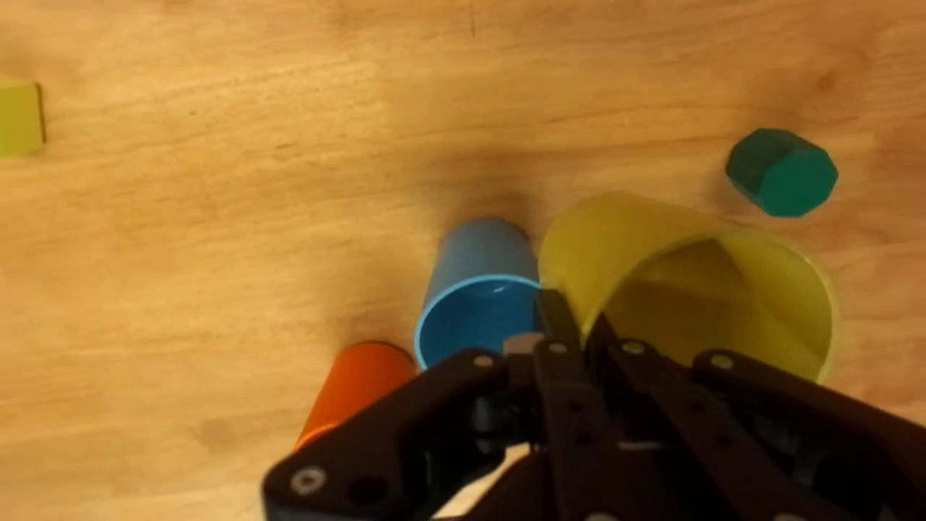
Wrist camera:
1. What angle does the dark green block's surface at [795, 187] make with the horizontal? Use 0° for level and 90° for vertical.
6°
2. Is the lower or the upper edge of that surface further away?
Lower
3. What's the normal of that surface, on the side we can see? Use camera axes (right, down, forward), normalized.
[-0.06, 0.54, -0.84]
